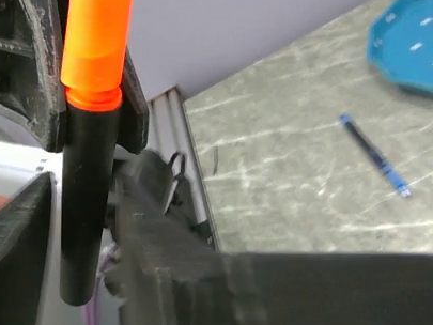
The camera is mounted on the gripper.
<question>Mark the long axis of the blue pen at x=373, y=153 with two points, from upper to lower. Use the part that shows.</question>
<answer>x=340, y=115 and x=409, y=195</answer>
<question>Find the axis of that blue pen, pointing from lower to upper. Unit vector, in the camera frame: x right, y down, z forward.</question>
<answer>[-0.23, -0.64, 0.73]</answer>
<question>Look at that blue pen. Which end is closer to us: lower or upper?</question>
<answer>The lower end.</answer>
